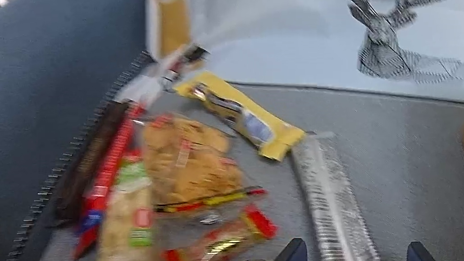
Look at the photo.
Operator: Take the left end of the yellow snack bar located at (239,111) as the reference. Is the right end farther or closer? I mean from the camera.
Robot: Closer.
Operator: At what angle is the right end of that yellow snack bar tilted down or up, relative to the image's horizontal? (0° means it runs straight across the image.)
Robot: 38 degrees down.
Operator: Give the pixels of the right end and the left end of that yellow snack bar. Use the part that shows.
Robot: (292,152) and (187,70)
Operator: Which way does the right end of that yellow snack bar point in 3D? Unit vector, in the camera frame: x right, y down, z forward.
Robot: (0.70, 0.56, -0.45)
